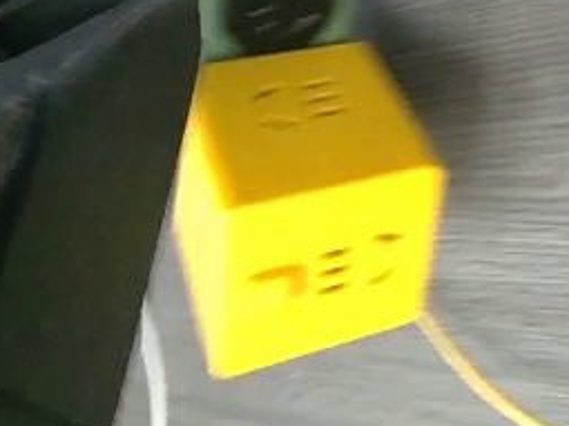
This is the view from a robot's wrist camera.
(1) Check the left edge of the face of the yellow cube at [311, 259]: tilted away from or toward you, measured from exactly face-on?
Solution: toward
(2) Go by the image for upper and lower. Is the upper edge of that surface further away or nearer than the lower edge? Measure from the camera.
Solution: nearer
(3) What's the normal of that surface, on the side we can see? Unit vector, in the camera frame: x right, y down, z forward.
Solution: [0.30, 0.62, -0.72]
